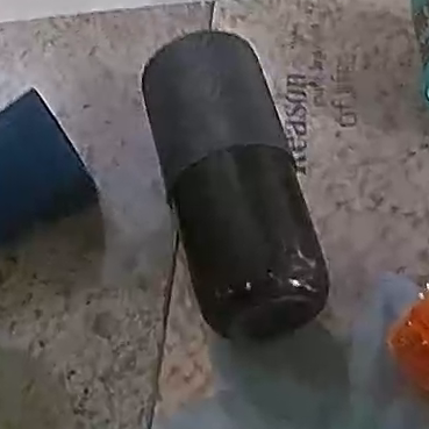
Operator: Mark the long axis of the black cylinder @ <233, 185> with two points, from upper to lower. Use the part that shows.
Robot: <191, 33> and <273, 337>
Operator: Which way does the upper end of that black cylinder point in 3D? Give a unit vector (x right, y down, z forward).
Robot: x=-0.21, y=-0.86, z=0.47
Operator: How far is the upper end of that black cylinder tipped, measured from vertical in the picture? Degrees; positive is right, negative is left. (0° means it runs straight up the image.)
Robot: -15
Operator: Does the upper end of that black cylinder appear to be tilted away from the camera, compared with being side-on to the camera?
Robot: yes
